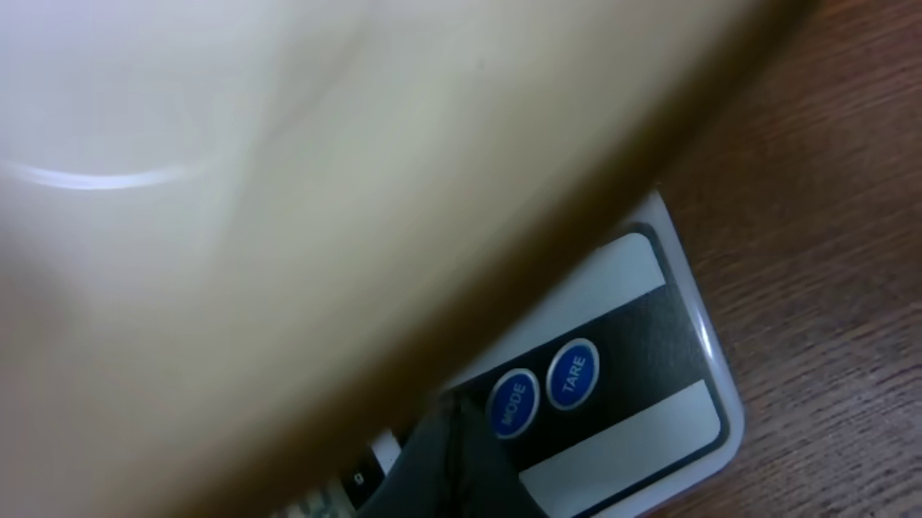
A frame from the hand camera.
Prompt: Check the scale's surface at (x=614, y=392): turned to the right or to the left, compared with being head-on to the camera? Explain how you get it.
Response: Normal (right, down, forward): [0.10, 0.02, -0.99]
Result: to the right

